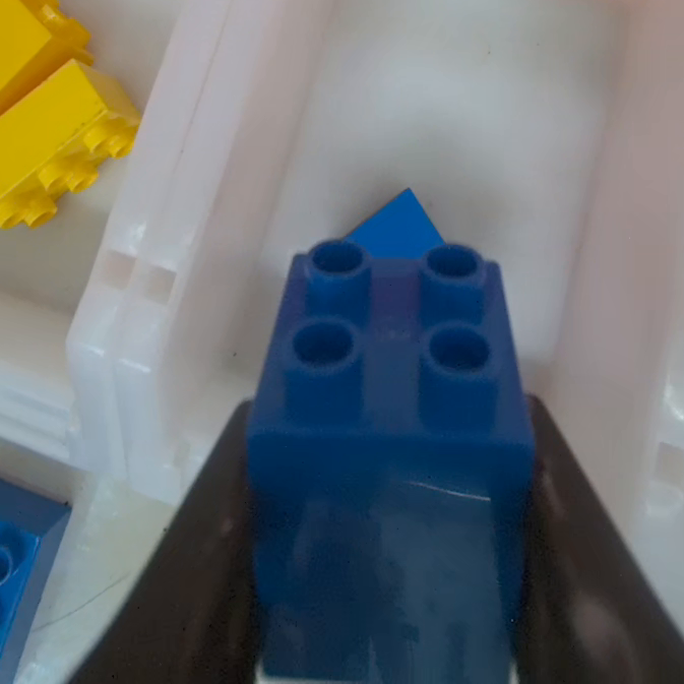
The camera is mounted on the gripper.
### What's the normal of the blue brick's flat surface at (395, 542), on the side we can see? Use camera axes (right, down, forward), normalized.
x=-0.09, y=0.51, z=-0.86

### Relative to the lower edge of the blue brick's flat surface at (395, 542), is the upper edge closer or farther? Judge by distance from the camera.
Closer.

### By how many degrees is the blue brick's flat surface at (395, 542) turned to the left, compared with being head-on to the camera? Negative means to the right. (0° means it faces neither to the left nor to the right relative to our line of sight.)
1

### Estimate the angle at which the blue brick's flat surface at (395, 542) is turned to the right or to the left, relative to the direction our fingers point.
To the left by 3°.

